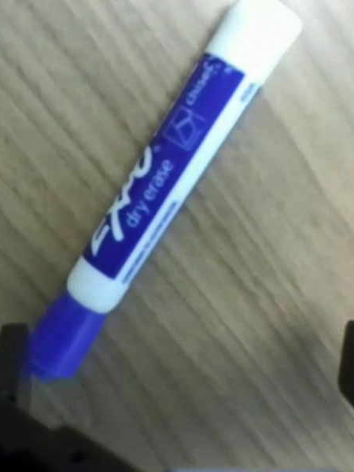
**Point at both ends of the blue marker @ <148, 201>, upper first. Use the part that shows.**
<276, 0> and <37, 376>

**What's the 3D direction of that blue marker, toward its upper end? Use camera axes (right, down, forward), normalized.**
x=0.54, y=-0.83, z=-0.11

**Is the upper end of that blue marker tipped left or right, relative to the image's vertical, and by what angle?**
32° right

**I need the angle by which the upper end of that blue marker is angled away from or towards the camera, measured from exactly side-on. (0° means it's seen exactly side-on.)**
6° towards

